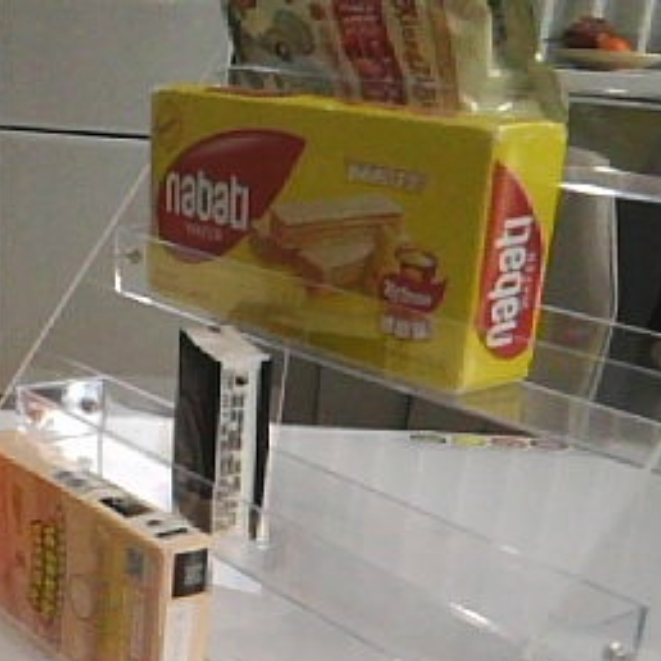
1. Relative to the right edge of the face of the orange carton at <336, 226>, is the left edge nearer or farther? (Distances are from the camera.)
farther
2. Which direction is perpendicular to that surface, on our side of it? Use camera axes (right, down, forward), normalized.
(-0.73, 0.11, -0.68)
